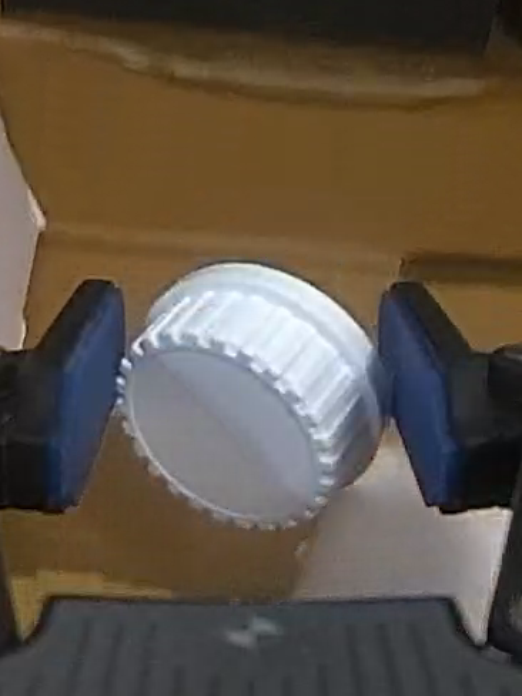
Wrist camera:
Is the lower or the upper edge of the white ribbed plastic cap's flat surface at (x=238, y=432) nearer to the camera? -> The upper edge.
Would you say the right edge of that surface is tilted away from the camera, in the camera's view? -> No.
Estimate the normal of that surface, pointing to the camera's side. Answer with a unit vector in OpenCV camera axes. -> (-0.34, 0.53, -0.78)
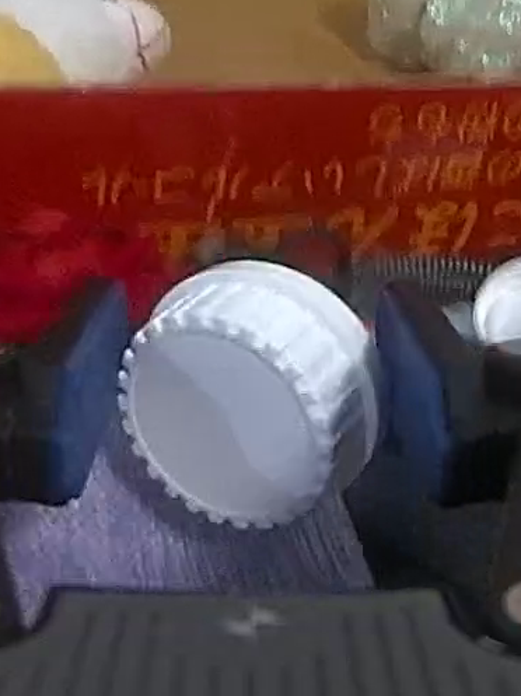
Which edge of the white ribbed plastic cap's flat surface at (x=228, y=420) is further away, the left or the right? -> The left edge.
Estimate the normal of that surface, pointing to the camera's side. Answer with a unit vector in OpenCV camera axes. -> (-0.34, 0.37, -0.87)
